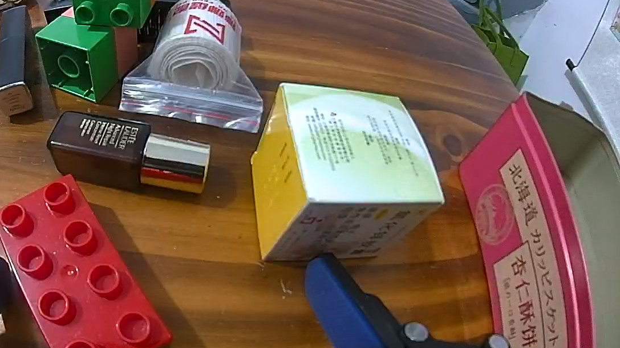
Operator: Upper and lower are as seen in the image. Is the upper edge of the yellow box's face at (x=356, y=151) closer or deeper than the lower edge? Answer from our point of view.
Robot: deeper
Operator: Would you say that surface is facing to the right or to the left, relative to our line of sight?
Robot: to the right
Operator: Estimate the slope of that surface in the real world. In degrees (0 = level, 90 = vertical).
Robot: 2°
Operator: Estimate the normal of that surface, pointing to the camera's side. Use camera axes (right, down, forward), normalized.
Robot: [0.34, -0.54, -0.77]
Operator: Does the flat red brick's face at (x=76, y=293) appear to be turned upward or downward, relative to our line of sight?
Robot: upward
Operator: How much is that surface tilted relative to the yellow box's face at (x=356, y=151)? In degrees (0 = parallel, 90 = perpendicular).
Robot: 2°
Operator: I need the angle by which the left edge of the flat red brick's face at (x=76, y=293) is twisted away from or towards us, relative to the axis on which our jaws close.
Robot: 0°
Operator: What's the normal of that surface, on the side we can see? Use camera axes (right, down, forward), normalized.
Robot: [0.34, -0.56, -0.75]
